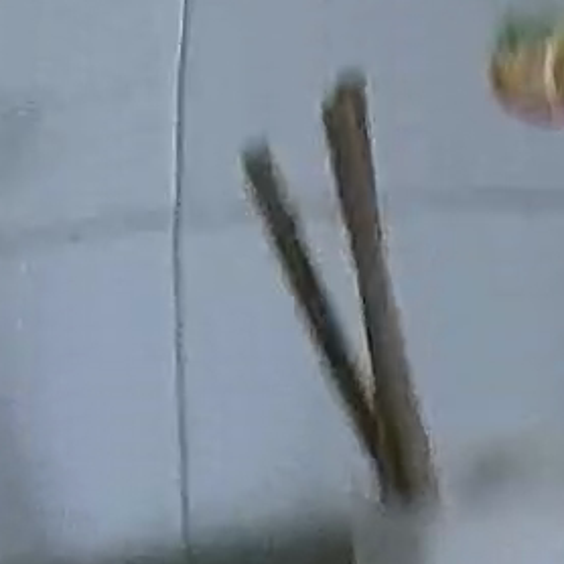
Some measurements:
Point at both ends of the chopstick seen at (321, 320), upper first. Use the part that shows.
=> (249, 146) and (396, 496)
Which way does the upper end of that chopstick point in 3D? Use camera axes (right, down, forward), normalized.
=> (-0.40, -0.91, -0.10)
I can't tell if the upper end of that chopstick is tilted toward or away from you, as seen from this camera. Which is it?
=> Toward.
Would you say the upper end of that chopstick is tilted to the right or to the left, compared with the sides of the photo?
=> Left.
